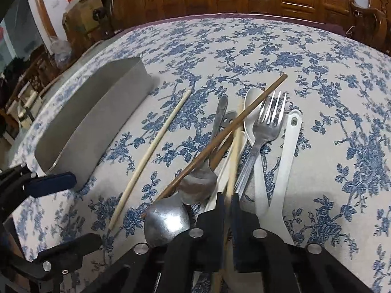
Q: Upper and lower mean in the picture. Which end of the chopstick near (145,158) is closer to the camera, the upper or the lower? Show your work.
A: Ends: upper (191,90); lower (109,230)
Axis, lower to upper (right, down, forward): [0.42, -0.80, 0.42]
Result: Lower.
